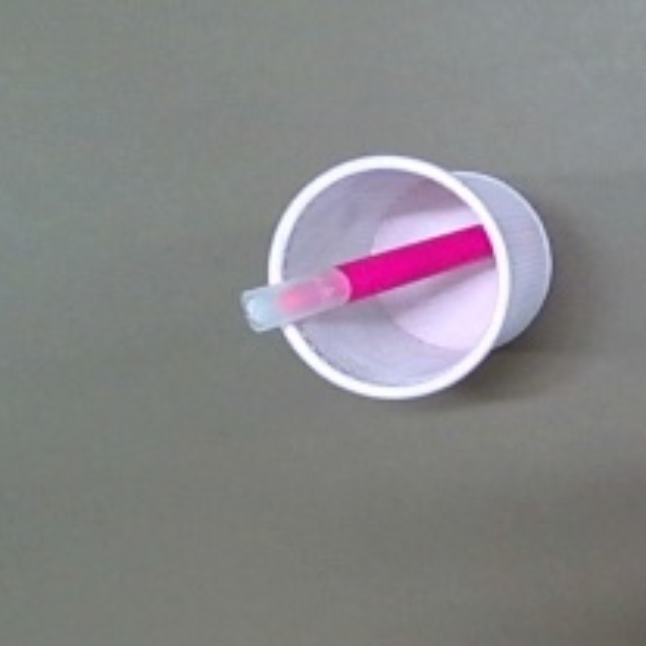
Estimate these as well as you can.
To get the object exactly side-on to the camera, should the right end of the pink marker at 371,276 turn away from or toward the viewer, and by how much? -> Turn it toward the viewer by 33 deg.
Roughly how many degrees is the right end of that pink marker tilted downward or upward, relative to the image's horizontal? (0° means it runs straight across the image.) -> Up by 18 deg.
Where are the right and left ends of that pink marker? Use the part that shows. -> 489,238 and 247,316
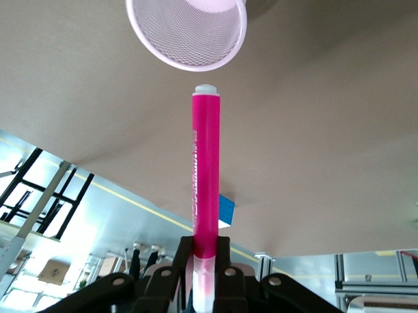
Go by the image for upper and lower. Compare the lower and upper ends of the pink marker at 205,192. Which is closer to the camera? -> Upper.
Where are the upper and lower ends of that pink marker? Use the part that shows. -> 207,85 and 203,312
